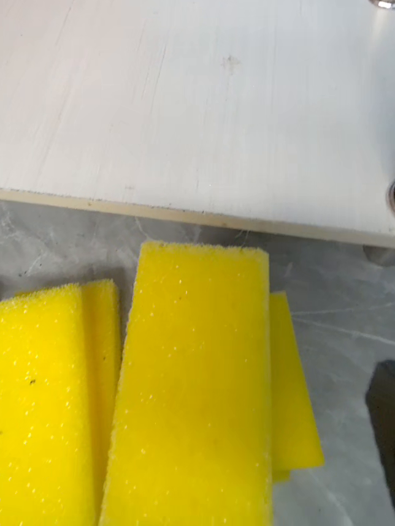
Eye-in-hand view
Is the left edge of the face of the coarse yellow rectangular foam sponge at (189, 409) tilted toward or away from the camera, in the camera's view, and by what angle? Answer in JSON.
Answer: {"direction": "away", "degrees": 2}
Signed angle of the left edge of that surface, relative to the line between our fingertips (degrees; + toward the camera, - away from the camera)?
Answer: -5
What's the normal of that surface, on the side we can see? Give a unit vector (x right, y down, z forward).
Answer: (-0.02, -0.35, -0.94)
